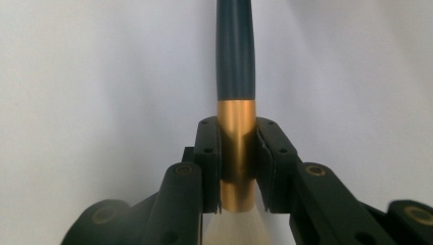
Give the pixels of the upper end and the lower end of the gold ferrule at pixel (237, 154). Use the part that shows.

(236, 101) and (239, 211)

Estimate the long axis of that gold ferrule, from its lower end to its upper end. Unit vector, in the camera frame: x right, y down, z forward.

[-0.04, -0.99, -0.17]

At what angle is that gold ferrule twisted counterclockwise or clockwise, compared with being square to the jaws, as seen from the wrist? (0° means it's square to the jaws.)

CCW by 3°

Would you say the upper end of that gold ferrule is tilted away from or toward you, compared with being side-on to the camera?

toward

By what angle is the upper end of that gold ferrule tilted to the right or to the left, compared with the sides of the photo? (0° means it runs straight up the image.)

left by 2°

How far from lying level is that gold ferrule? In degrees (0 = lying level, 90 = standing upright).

14°

